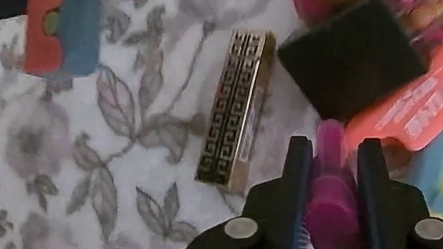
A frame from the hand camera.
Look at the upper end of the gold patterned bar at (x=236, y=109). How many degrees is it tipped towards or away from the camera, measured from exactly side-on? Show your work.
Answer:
Ends: upper (x=256, y=28); lower (x=219, y=191)
Axis, lower to upper (right, down, forward): [0.23, -0.96, 0.15]
Result: away from the camera by 11°
